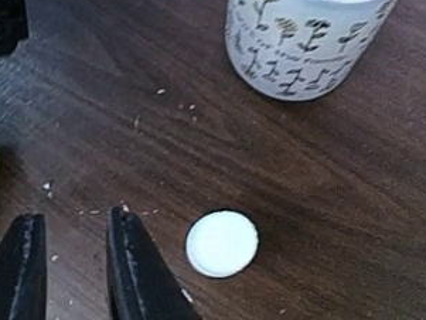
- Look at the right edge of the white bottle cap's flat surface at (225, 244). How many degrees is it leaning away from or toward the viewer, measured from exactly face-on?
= 2° away
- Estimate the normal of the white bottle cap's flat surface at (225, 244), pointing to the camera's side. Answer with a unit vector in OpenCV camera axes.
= [0.00, -0.26, -0.97]
